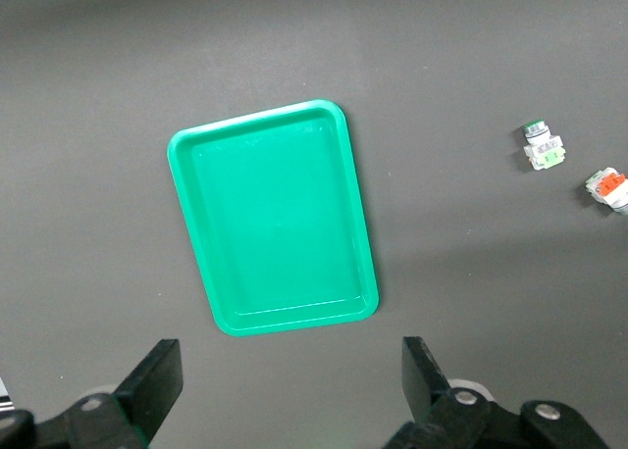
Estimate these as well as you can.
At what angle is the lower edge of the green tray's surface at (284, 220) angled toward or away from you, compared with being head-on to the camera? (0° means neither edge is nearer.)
14° away.
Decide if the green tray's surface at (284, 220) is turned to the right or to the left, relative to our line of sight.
Left.
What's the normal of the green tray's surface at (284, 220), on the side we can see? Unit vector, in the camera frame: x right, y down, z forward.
[-0.12, 0.24, -0.96]
